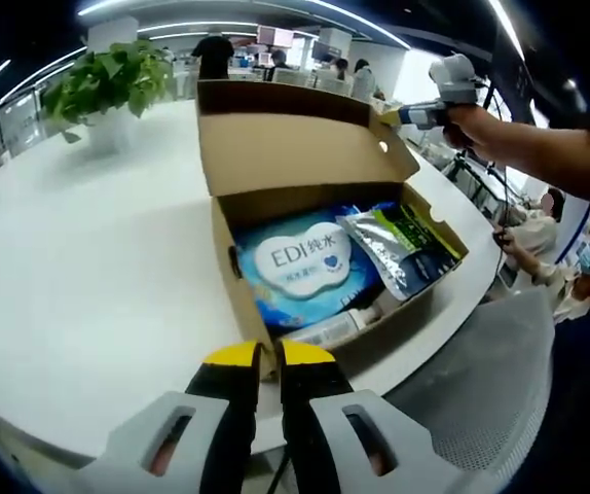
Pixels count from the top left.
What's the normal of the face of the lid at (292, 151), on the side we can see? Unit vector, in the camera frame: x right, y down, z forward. x=0.36, y=-0.34, z=-0.87
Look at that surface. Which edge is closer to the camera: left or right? the left edge
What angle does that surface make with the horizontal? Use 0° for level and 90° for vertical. 21 degrees
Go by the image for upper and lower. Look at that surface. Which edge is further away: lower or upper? the upper edge
